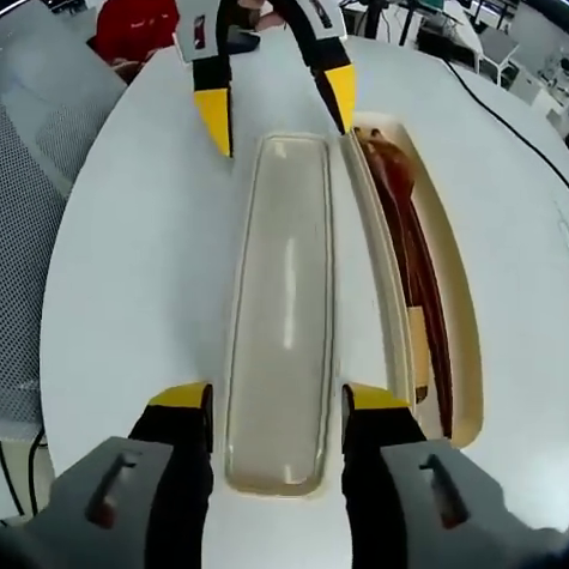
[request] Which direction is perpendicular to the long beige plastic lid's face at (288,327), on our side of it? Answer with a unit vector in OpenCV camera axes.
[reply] (0.03, -0.31, -0.95)
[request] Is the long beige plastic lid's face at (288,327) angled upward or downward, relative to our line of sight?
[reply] up
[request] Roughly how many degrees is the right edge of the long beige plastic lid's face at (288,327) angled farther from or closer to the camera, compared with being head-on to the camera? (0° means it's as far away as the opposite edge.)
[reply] farther by 3°
